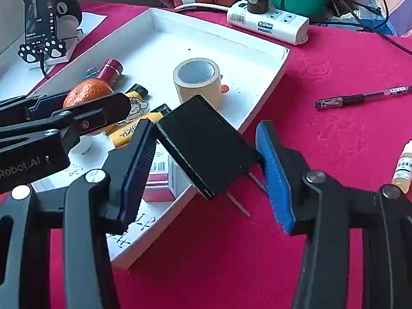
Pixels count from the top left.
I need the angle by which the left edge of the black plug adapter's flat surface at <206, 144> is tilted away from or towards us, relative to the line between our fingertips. away from us by 3°
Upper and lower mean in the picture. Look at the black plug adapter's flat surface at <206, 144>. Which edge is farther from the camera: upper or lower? the upper edge
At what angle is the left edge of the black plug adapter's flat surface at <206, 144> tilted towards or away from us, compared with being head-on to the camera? away from us by 3°
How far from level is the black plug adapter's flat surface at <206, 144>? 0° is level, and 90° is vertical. 14°
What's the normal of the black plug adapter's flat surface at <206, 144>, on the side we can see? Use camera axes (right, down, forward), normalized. x=-0.04, y=-0.27, z=-0.96
